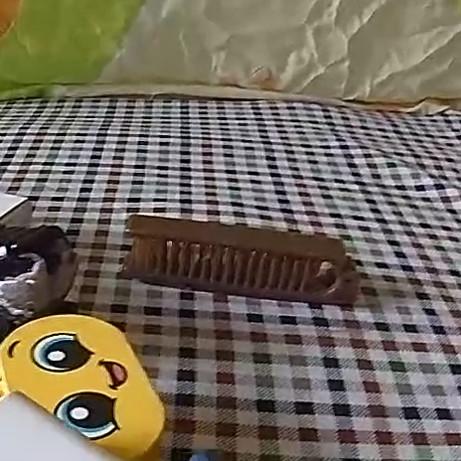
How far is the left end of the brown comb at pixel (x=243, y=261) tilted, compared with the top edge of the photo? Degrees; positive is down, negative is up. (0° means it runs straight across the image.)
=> -7
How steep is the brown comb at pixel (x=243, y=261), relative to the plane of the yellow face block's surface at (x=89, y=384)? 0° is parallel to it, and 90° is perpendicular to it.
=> 2 degrees
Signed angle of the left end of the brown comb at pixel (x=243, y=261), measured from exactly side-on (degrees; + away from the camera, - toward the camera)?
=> -4
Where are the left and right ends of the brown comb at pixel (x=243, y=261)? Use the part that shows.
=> (x=124, y=248) and (x=360, y=277)
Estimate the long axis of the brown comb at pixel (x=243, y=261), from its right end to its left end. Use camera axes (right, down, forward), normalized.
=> [-0.99, -0.11, -0.04]
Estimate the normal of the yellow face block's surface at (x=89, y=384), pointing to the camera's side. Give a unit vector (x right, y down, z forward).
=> [0.09, -0.88, -0.47]
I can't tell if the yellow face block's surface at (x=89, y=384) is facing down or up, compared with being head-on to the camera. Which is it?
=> Up
